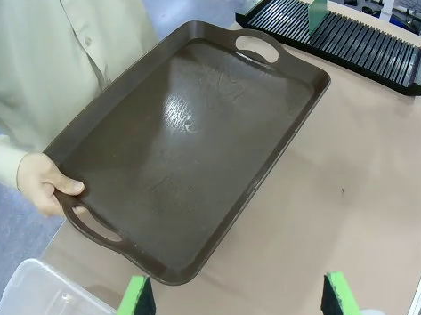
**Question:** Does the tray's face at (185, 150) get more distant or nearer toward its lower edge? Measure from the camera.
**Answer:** nearer

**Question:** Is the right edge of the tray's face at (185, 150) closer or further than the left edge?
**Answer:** closer

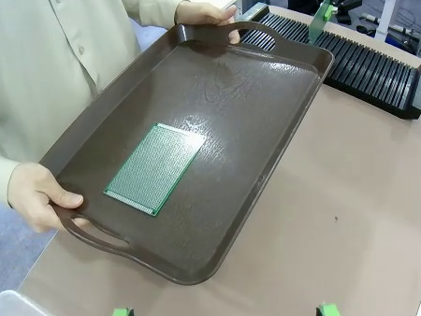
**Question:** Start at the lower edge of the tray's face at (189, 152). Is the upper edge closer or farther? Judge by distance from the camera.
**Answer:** farther

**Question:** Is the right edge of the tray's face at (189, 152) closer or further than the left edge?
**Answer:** closer

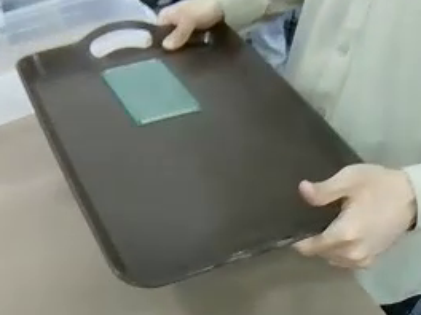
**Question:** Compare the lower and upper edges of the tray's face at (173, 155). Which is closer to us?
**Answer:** lower

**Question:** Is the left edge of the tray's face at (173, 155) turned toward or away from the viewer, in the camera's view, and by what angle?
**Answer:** toward by 5°

